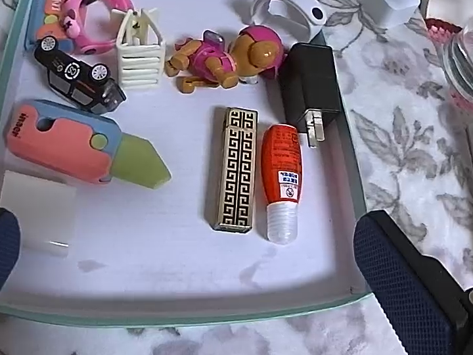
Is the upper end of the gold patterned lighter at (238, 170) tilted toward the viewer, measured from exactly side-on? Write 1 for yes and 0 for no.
0
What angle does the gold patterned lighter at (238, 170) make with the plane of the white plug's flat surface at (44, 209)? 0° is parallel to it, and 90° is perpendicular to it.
2 degrees
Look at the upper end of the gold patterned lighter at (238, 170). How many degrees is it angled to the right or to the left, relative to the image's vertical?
4 degrees right
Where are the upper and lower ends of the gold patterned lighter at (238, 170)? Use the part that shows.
(241, 108) and (233, 233)
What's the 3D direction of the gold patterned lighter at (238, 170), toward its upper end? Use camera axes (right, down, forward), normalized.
[0.06, -0.93, 0.36]
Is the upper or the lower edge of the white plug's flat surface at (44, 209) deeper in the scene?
Upper
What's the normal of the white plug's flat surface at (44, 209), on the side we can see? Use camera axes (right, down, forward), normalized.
[0.50, -0.32, -0.81]
